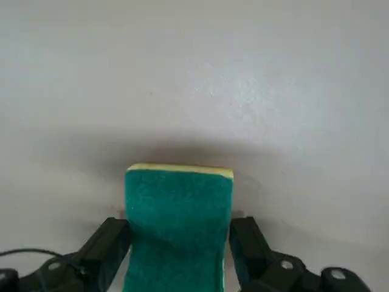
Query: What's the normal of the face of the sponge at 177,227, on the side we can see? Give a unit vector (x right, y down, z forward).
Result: x=-0.07, y=0.07, z=-0.99
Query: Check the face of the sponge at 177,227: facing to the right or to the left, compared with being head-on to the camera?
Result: To the left.
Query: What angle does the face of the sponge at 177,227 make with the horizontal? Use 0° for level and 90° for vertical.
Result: 0 degrees.
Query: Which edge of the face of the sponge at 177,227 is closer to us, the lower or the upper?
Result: The upper edge.
